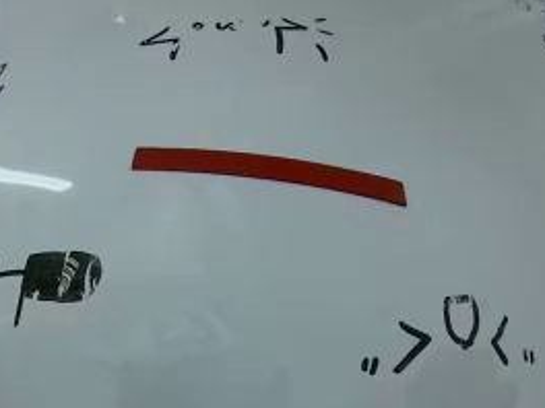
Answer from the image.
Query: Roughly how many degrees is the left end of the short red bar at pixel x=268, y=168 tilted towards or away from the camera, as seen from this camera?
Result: towards the camera by 5°
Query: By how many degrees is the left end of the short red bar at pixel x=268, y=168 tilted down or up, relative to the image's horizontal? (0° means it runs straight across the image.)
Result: up by 8°
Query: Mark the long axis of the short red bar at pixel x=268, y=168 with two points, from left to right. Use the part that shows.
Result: x=133, y=159 and x=408, y=195
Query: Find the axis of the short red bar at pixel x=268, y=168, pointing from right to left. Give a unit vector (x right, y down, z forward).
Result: x=-0.99, y=-0.14, z=-0.09
